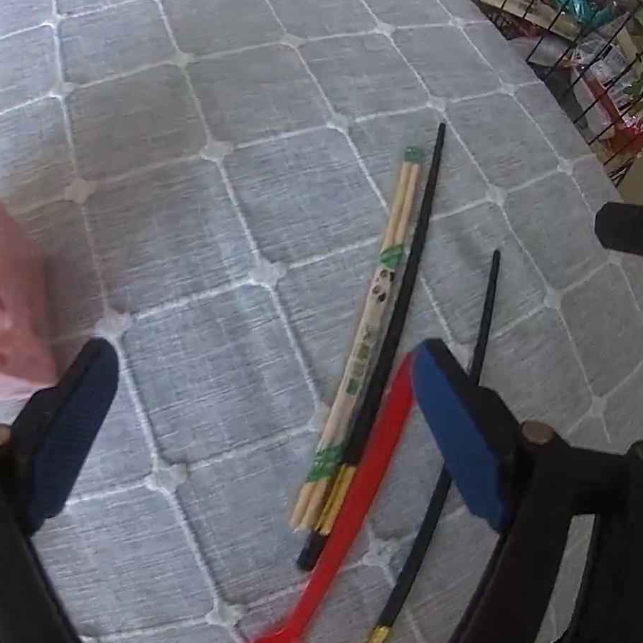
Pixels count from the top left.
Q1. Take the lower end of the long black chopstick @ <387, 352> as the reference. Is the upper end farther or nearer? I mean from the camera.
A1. Farther

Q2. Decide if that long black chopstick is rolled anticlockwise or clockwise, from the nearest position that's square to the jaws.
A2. Clockwise

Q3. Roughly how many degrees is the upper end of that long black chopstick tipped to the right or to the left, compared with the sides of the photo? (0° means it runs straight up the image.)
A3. 17° right

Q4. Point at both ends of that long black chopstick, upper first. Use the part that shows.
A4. <443, 123> and <302, 570>

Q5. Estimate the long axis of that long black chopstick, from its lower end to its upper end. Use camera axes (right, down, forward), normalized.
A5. (0.33, -0.90, 0.29)

